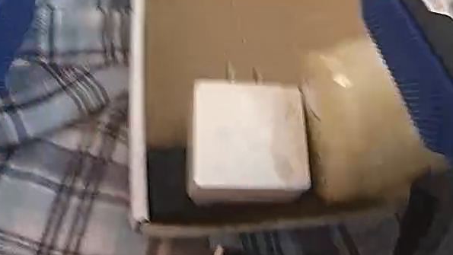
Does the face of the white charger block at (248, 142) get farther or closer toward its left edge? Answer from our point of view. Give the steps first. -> Normal (right, down, forward): [0.16, -0.41, -0.90]
Result: Closer
